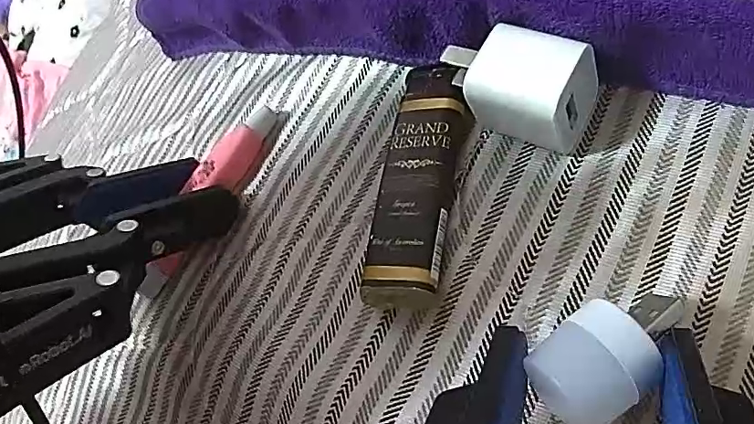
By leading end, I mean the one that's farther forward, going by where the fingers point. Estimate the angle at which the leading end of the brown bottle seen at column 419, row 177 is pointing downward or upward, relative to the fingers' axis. 48° up
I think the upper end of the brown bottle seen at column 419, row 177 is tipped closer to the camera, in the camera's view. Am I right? no
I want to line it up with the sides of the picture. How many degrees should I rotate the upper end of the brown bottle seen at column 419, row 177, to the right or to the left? turn it 12° left
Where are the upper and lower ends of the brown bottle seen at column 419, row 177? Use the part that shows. column 451, row 46 and column 394, row 310
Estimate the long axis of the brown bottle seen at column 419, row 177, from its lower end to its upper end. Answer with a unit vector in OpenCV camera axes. [0.21, -0.89, 0.39]
